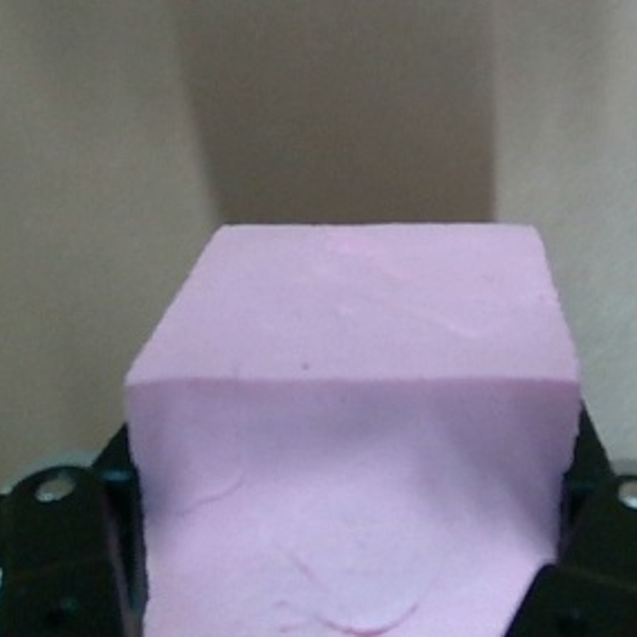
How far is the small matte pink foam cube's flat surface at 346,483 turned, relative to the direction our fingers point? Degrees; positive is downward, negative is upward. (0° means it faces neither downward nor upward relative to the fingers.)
7
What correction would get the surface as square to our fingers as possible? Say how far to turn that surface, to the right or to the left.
turn it to the left by 1 degree
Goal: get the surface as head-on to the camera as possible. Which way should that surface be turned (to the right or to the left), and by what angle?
turn it to the right by 4 degrees
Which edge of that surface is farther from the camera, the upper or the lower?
the lower edge
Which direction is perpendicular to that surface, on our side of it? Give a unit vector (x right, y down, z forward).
[-0.09, 0.43, -0.90]
